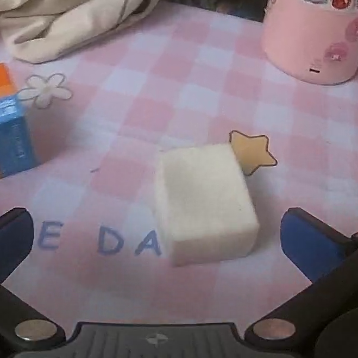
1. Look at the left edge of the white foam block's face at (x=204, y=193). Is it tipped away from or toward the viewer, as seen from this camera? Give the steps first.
Normal (right, down, forward): x=0.07, y=-0.56, z=-0.82
Result: toward
